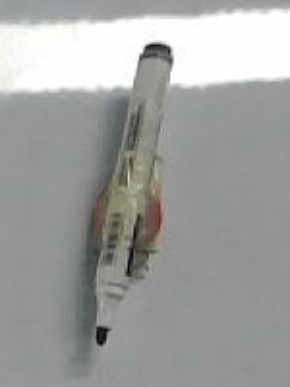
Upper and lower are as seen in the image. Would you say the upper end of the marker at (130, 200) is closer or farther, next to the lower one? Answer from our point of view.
farther
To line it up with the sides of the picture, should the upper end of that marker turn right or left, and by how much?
turn it left by 10°
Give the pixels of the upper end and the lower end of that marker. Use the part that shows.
(158, 43) and (105, 346)
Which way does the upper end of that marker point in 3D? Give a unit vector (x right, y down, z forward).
(0.13, -0.91, 0.39)
